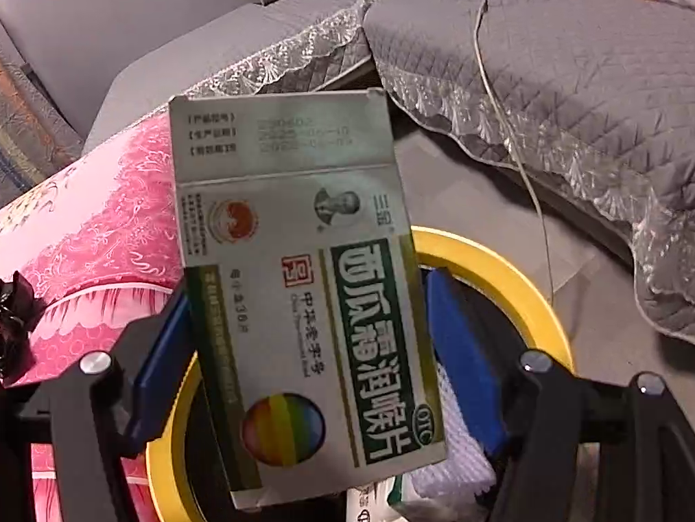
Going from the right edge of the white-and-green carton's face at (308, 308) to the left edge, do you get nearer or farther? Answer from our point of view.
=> Nearer
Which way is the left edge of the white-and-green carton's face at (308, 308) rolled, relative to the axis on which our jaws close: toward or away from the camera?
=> Toward the camera
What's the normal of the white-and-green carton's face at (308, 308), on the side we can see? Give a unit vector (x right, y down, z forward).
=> x=0.28, y=-0.08, z=-0.96
